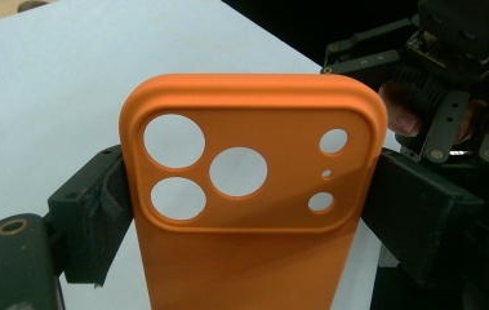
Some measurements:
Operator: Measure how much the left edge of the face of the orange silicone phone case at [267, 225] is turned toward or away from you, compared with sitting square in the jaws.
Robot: 1 deg away.
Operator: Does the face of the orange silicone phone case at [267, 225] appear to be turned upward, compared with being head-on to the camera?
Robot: No.
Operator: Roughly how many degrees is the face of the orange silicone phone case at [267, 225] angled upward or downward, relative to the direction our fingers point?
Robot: 7 deg down.
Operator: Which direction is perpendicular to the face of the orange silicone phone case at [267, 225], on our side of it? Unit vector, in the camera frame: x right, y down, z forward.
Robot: x=0.07, y=0.42, z=-0.90
